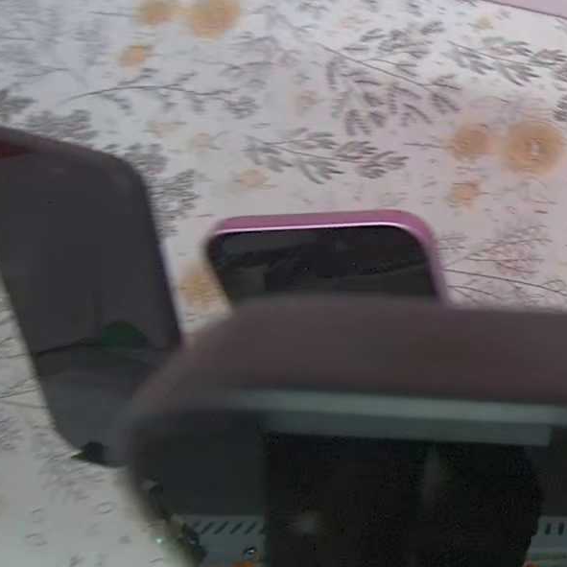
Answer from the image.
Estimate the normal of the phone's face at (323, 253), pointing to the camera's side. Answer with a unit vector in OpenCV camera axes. (-0.35, 0.61, -0.71)
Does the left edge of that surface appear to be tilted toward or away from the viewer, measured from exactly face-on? Away from the viewer
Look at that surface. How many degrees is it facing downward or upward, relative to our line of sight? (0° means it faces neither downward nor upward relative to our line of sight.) 38° downward
